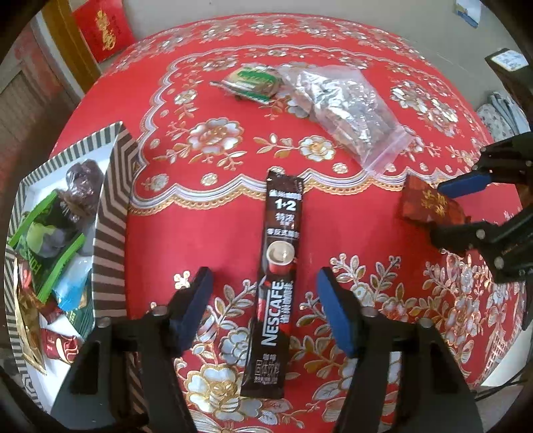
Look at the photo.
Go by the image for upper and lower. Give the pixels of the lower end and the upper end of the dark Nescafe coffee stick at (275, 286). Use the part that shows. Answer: (263, 398) and (283, 172)
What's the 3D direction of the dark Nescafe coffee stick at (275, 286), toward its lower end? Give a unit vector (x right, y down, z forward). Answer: (-0.09, 0.92, -0.37)
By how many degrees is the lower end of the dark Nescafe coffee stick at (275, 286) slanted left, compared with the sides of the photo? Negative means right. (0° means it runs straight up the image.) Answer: 5
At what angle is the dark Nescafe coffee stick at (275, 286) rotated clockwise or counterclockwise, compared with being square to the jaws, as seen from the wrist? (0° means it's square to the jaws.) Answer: 6° clockwise
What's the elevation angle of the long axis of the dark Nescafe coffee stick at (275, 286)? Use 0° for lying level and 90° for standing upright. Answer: 1°
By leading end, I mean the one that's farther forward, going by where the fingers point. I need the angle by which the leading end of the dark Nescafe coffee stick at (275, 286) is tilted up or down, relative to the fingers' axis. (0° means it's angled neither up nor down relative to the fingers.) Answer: 54° up
